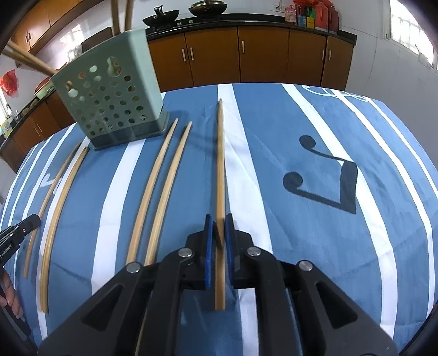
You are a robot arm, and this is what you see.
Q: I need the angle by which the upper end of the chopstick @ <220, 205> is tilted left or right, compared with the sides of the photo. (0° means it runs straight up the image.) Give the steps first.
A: Ends: upper <220, 98>; lower <219, 310>
Result: 0 degrees
